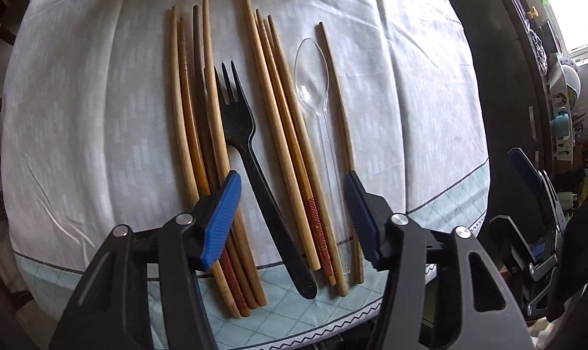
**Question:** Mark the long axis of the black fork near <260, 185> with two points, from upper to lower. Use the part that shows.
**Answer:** <220, 64> and <310, 299>

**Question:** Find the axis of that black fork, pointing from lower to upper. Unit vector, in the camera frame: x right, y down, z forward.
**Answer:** (-0.33, -0.92, -0.19)

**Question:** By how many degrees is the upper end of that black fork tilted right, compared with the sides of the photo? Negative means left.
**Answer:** -21

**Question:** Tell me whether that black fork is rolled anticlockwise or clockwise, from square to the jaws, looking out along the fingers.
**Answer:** Anticlockwise

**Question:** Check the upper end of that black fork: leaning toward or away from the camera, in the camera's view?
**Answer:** Toward

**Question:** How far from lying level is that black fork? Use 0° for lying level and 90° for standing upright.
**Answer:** 1 deg

